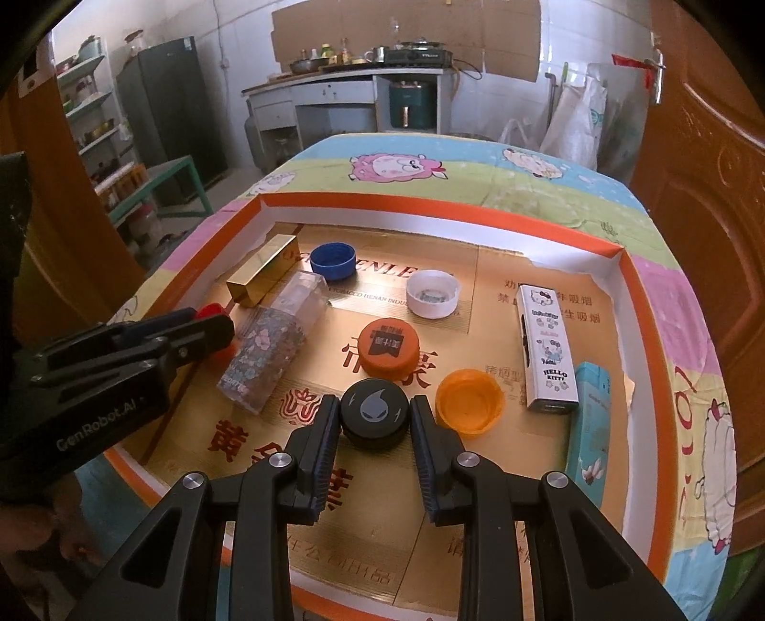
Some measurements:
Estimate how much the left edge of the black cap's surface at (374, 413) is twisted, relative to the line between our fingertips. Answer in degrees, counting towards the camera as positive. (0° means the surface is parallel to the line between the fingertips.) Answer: -3
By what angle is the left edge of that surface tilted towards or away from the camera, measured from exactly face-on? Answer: away from the camera by 4°
